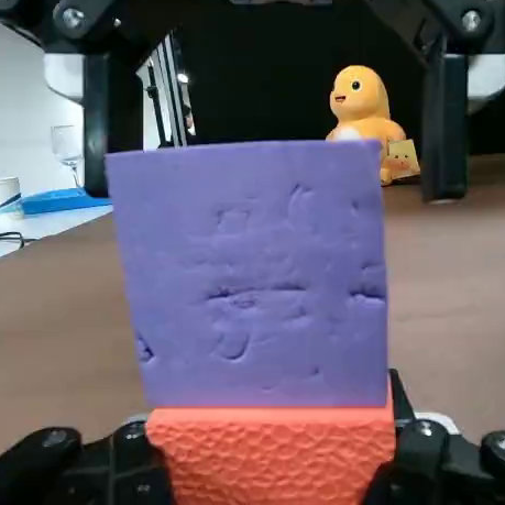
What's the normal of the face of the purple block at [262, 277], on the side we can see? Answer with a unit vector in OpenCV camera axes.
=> (-0.19, 0.24, -0.95)
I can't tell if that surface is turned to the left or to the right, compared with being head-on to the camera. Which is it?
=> left
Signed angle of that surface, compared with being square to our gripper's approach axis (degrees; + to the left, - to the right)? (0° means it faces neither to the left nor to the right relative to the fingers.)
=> 1
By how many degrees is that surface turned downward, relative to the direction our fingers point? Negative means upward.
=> 6
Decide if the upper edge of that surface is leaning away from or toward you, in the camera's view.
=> toward
